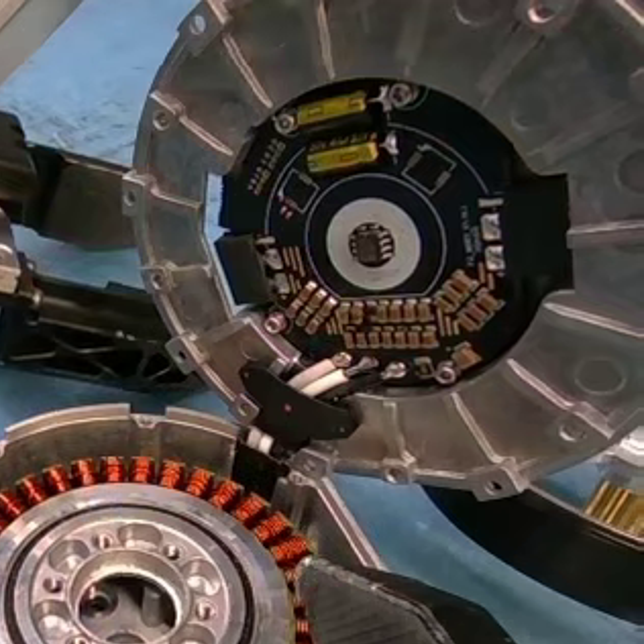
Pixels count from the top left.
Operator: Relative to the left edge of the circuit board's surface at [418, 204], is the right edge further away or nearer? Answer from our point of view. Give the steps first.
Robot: Normal (right, down, forward): (-0.46, 0.41, -0.79)
Result: nearer
